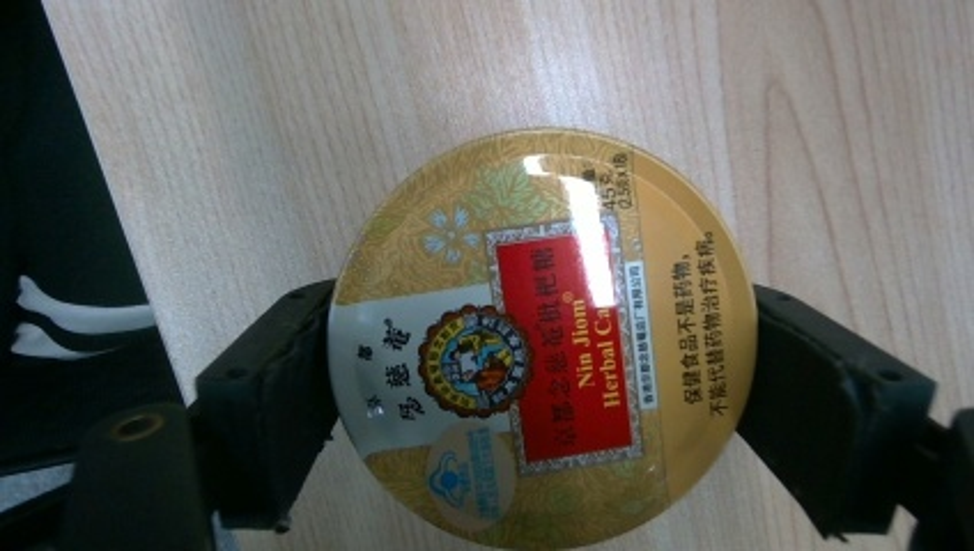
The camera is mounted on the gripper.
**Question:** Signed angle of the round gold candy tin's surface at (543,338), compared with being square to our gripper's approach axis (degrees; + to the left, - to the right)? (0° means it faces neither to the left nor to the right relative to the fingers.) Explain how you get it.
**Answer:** Normal (right, down, forward): x=0.01, y=0.13, z=-0.99
Fingers: x=-0.01, y=-0.31, z=0.95
Result: 0

